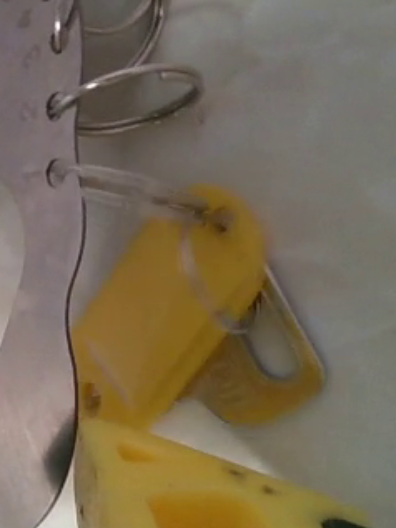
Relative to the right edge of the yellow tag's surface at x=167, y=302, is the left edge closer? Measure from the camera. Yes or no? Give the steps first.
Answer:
Normal (right, down, forward): x=-0.40, y=0.10, z=-0.91
Result: No.
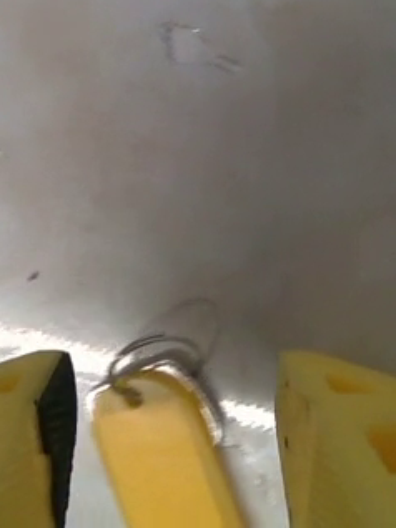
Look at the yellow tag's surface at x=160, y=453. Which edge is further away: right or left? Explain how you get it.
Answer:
Normal (right, down, forward): x=-0.20, y=0.23, z=-0.95
Result: Left.
